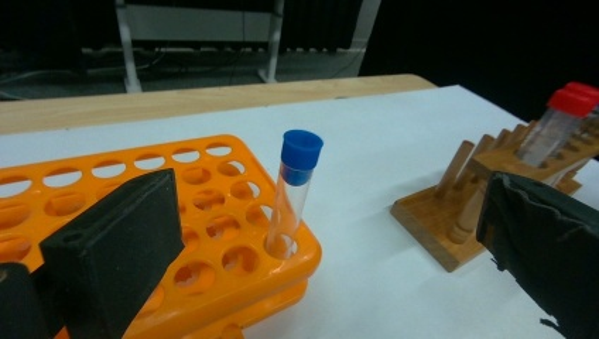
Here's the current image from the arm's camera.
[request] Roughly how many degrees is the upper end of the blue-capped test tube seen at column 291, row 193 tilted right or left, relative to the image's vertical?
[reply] Right by 13°
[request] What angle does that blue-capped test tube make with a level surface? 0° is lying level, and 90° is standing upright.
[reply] 89°
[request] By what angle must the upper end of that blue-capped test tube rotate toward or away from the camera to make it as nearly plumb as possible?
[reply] Turn it toward the camera by 1°
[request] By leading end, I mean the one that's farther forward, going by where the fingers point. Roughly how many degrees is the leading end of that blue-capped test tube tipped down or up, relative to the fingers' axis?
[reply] Down by 70°
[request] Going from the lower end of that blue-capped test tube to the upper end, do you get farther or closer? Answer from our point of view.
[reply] Closer
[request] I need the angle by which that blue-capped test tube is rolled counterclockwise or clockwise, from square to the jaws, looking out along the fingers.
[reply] Clockwise by 11°
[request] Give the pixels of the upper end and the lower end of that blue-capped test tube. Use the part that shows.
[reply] column 305, row 130 and column 276, row 258
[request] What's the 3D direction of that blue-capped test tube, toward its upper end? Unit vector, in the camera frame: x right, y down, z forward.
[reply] x=0.18, y=-0.78, z=-0.60
